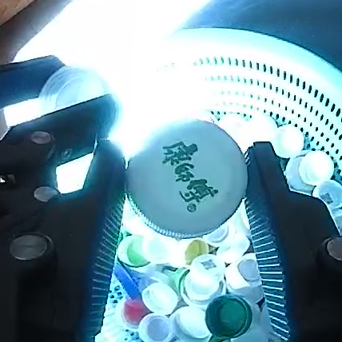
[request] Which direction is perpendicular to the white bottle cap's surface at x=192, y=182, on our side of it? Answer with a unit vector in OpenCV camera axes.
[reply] (-0.01, 0.09, -1.00)
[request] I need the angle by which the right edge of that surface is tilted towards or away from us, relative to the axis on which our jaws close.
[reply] 0 degrees
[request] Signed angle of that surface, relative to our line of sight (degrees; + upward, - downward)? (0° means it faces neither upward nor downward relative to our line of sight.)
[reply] -7
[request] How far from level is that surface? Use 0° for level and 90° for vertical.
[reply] 24 degrees
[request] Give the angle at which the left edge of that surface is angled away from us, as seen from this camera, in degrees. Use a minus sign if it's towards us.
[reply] -2
